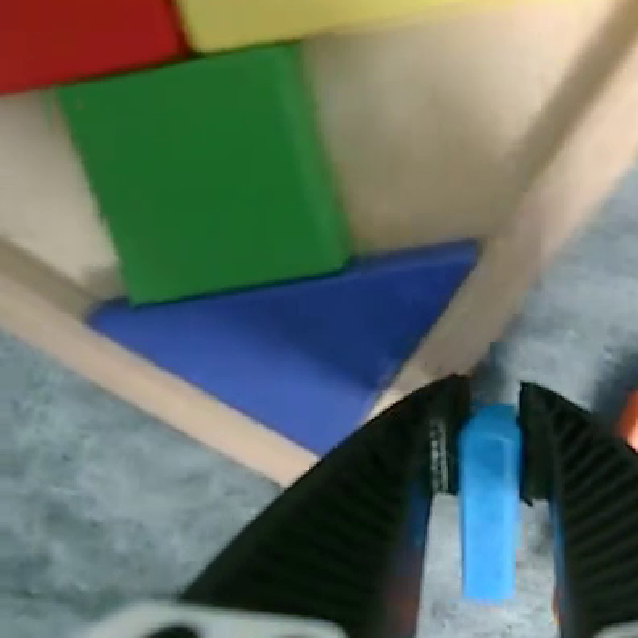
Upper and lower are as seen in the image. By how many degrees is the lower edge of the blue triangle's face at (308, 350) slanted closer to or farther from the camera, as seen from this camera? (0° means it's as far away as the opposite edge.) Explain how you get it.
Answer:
Normal (right, down, forward): [-0.27, 0.43, -0.86]
Result: Farther by 29 deg
